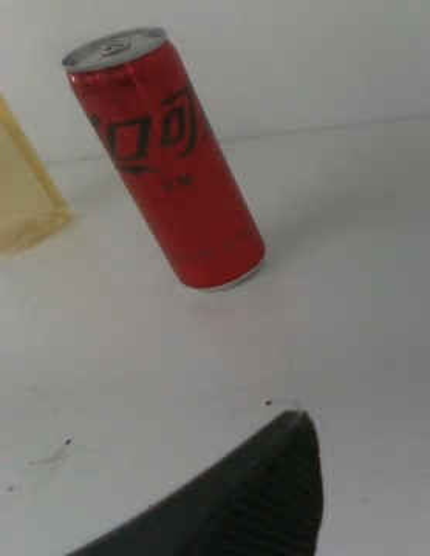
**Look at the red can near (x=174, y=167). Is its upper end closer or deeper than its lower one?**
closer

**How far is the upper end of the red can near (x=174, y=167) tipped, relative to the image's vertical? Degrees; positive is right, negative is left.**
-27

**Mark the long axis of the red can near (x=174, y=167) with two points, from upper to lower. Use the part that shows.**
(x=108, y=36) and (x=233, y=285)

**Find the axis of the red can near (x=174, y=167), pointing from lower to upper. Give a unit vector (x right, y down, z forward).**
[-0.37, -0.77, -0.52]

